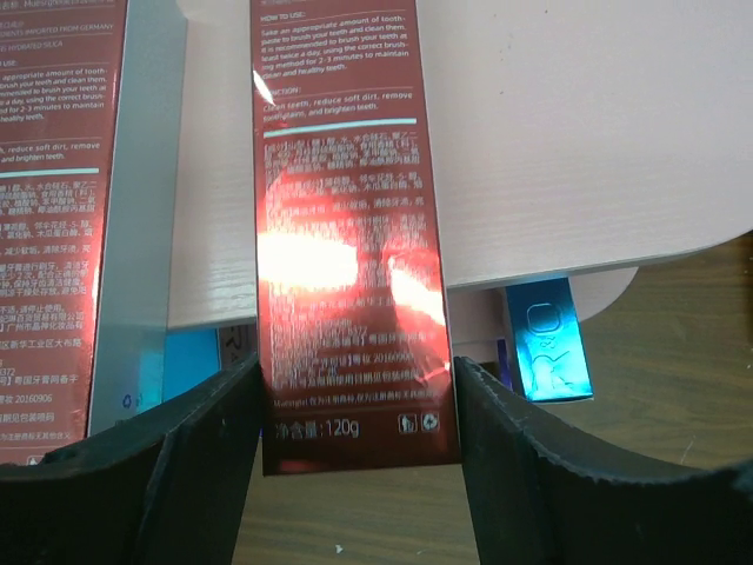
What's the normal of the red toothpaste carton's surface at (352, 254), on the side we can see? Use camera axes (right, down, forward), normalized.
x=-0.07, y=-0.19, z=-0.98
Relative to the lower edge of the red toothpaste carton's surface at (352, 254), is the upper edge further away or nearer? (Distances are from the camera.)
further away
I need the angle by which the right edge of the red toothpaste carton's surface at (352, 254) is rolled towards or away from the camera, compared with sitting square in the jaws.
4 degrees towards the camera
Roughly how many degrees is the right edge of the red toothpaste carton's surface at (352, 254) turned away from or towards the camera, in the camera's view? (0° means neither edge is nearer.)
7 degrees towards the camera
